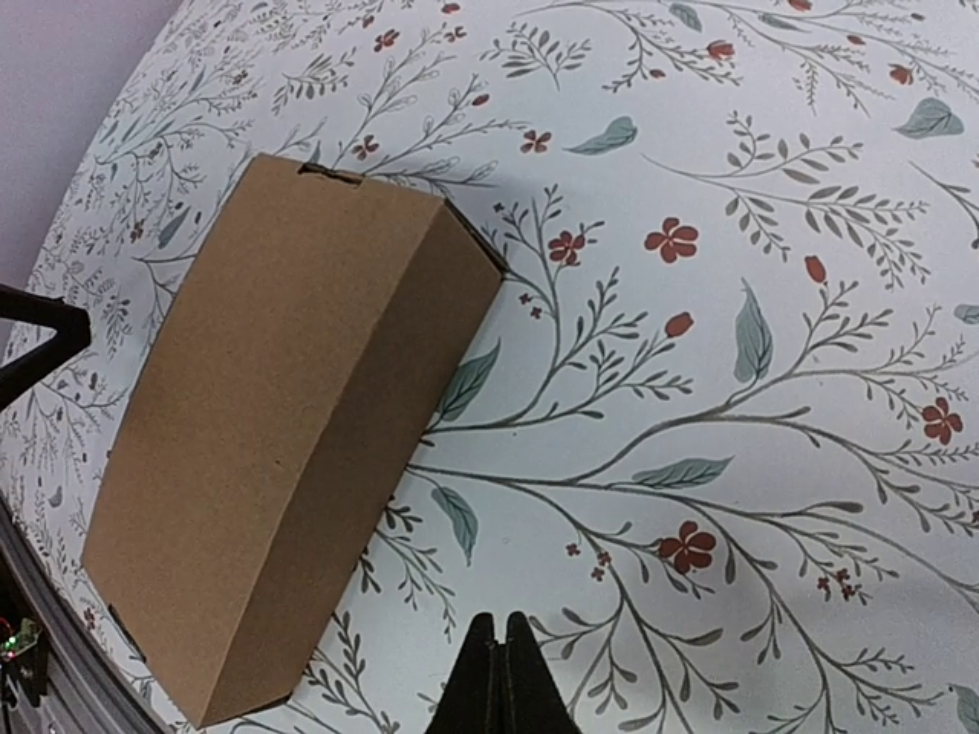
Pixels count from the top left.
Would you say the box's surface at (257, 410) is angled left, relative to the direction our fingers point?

yes

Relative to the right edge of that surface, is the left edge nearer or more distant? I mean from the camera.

more distant

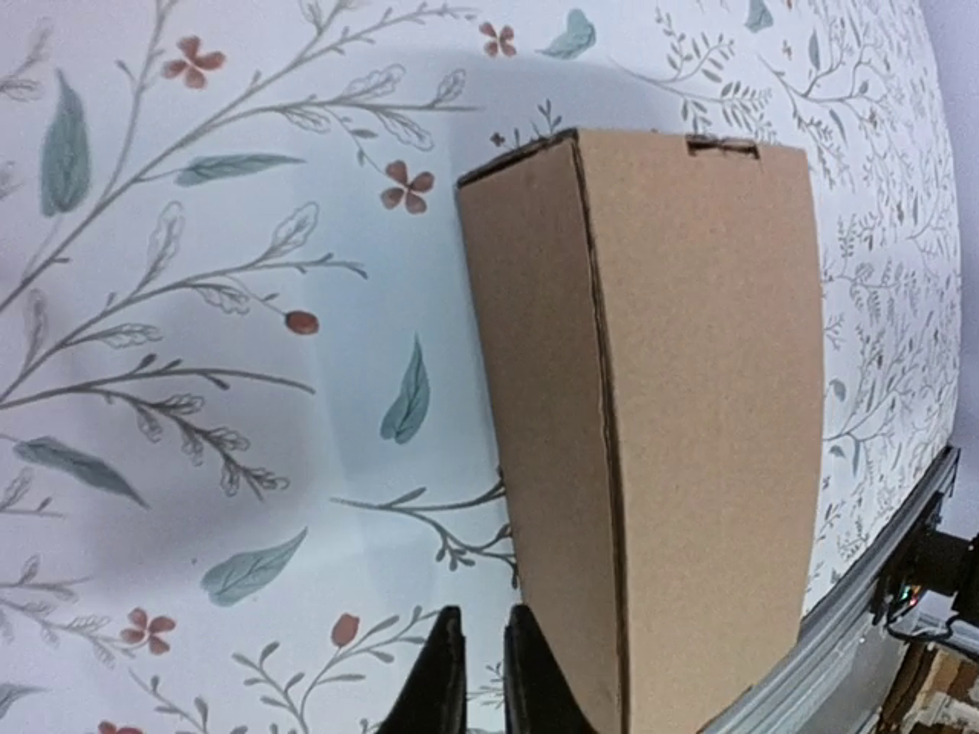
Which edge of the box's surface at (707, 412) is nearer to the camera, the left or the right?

left

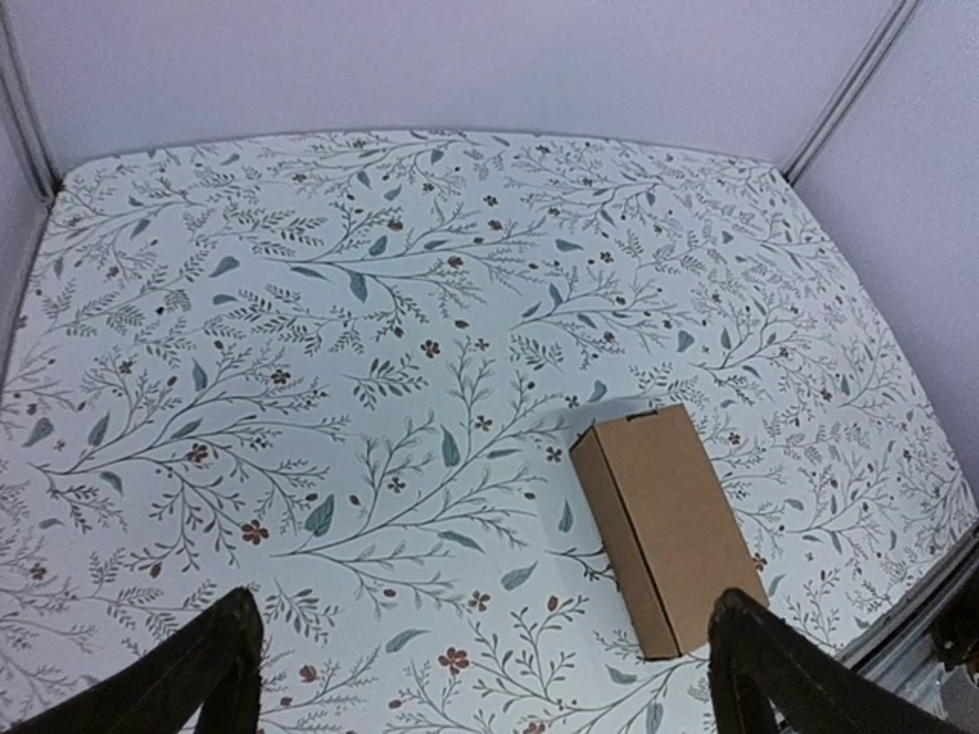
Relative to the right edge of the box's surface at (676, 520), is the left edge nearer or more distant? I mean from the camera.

nearer

